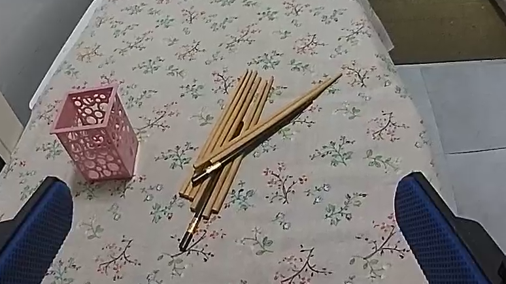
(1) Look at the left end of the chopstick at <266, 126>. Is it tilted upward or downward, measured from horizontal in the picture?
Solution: down
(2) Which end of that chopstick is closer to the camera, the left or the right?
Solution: left
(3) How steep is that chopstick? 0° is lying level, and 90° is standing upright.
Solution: 4°
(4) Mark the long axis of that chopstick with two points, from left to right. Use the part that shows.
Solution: <190, 177> and <342, 74>
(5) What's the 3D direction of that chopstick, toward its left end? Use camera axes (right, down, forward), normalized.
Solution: (-0.76, 0.52, -0.39)
